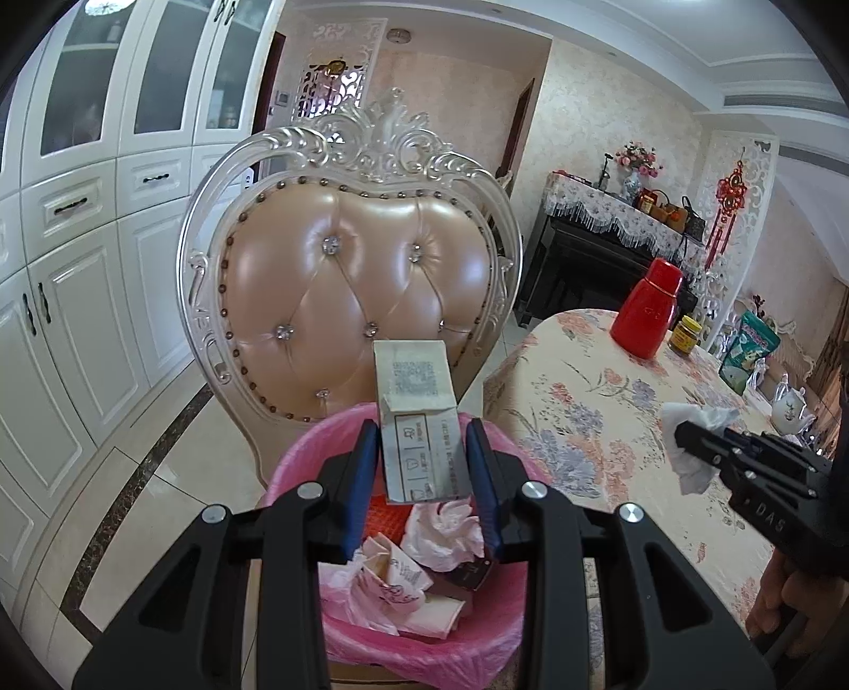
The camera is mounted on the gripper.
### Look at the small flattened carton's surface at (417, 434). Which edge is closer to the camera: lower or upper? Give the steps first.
Normal (right, down, forward): (0.13, -0.56, -0.82)
Result: The lower edge.

